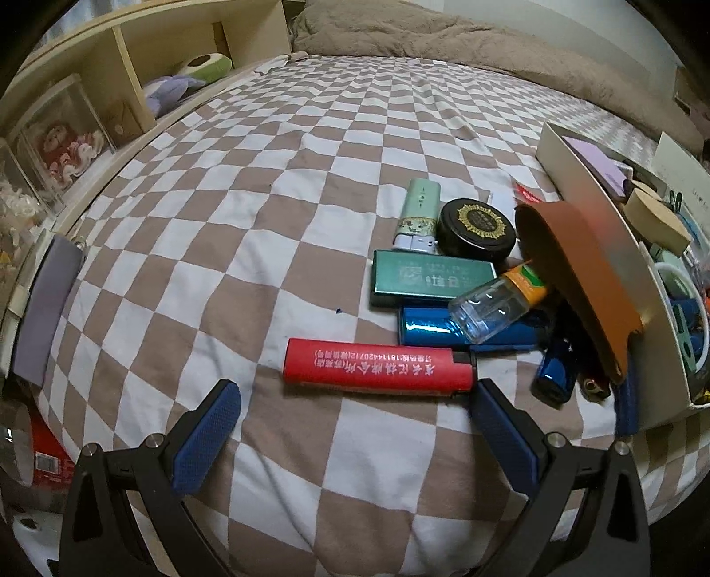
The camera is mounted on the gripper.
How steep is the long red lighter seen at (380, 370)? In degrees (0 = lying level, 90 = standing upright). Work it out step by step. Ends: left (284, 361); right (477, 373)
Axis, right to left (right, down, forward): x=-1.00, y=-0.07, z=0.05
Up: x=-0.02, y=-0.57, z=-0.82
Result: 1 degree
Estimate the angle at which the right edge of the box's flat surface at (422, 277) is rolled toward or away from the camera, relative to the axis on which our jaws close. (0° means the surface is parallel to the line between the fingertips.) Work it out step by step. Normal (right, down, forward): x=-0.02, y=-0.57, z=-0.82
Line between the fingertips: x=1.00, y=0.01, z=0.02
Result: 3 degrees toward the camera
